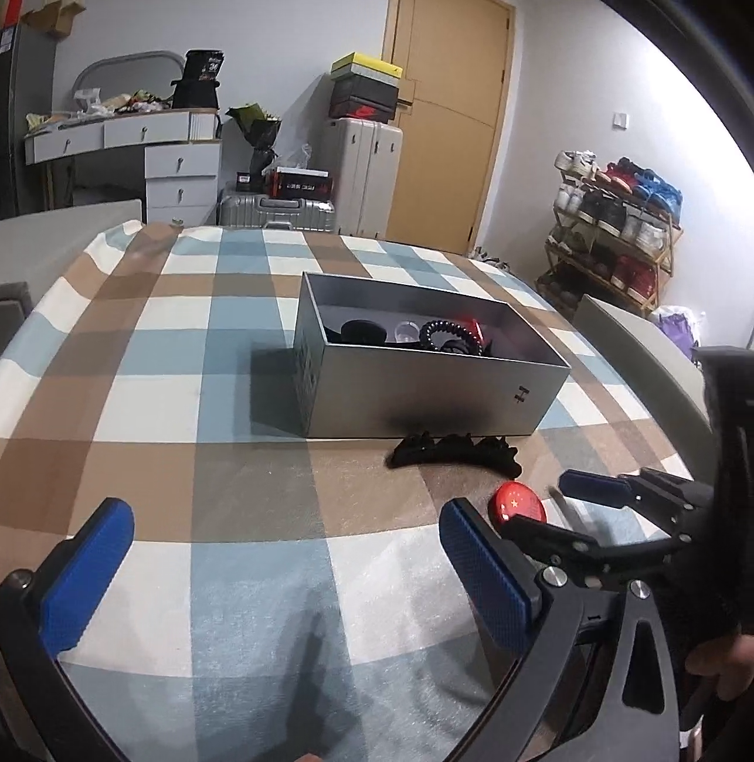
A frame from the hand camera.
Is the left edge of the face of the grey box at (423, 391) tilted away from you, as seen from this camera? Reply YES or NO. NO
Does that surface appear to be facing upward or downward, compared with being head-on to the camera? Down
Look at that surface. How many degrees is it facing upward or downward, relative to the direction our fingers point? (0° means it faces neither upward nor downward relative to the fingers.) Down by 26 deg
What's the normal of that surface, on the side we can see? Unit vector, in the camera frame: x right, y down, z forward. [0.26, 0.62, -0.74]
